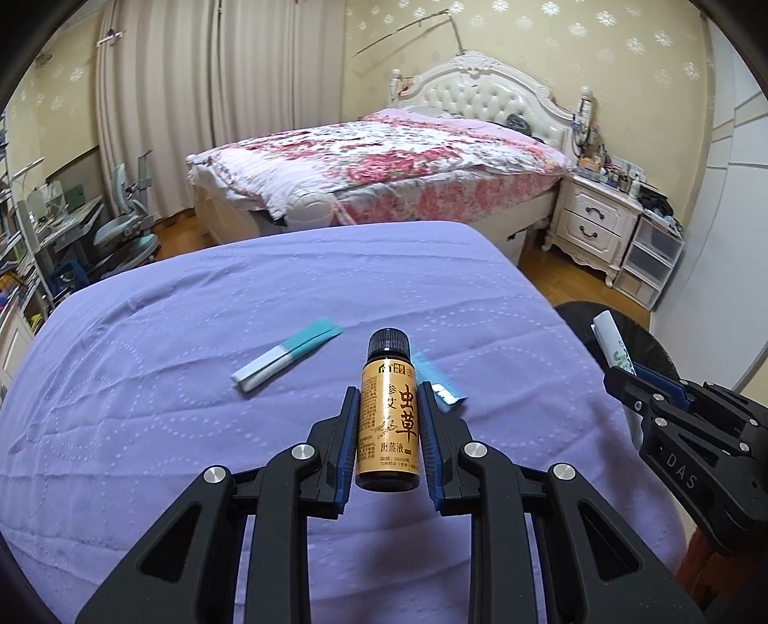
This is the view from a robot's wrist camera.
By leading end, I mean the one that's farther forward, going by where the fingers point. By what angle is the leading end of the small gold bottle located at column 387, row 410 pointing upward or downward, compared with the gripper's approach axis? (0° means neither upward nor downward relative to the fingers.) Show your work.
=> Ends: upper column 386, row 328; lower column 387, row 491
Axis, lower to upper (right, down, forward): x=0.01, y=-0.67, z=0.74
Fingers: x=0.00, y=-0.23, z=0.97
Result: 29 degrees upward
